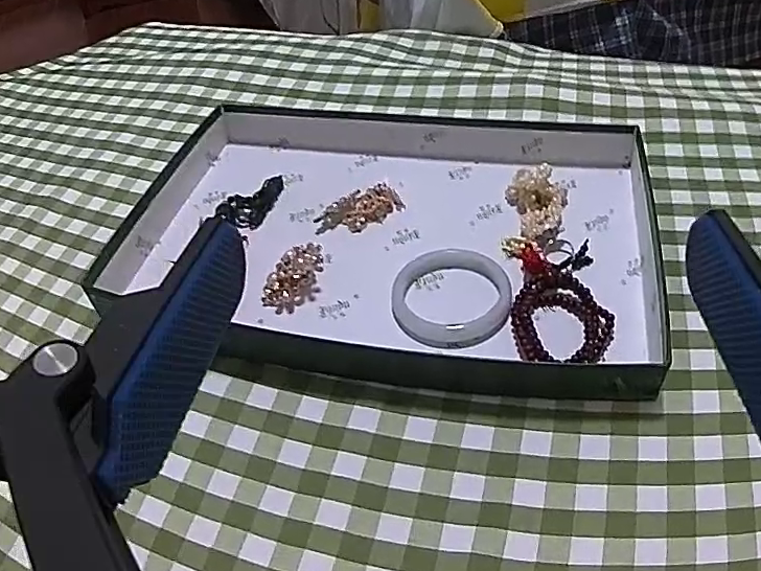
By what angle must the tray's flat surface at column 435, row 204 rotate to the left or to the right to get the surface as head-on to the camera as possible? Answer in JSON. {"turn": "right", "degrees": 5}
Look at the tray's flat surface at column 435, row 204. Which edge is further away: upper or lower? upper
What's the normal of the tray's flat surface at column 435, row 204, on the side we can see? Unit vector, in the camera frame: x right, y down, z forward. x=-0.11, y=-0.67, z=-0.73
